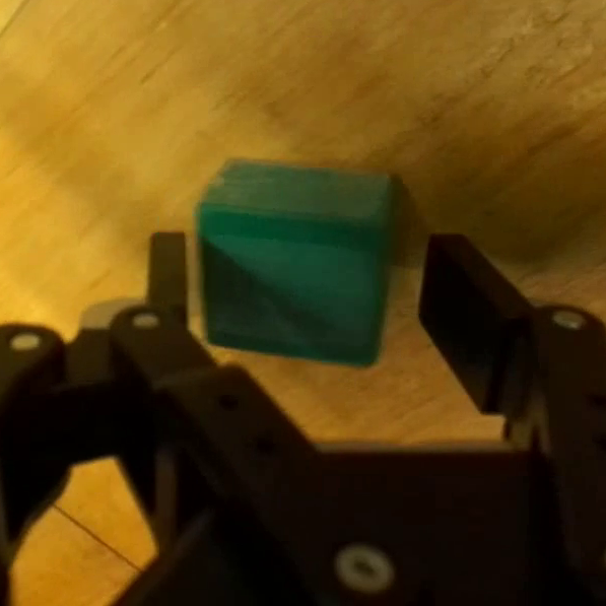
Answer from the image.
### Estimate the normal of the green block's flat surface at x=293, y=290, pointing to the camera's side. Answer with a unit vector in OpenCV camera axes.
x=-0.12, y=0.52, z=-0.85

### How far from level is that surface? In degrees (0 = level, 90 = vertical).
2°

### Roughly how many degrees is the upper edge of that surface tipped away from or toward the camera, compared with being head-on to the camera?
31° toward the camera

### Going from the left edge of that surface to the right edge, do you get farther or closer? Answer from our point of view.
closer

